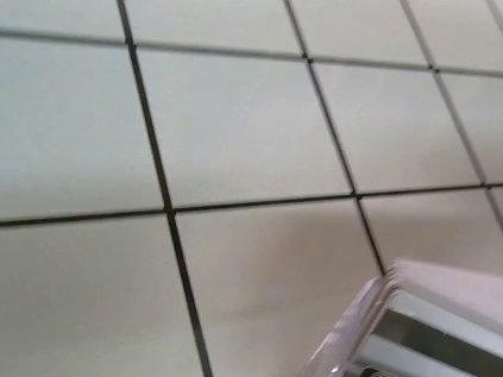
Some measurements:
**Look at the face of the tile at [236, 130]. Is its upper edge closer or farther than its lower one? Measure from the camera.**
farther

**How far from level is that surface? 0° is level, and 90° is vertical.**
0°

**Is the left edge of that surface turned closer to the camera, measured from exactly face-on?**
yes

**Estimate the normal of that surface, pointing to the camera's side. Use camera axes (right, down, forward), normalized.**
(0.19, -0.54, -0.82)

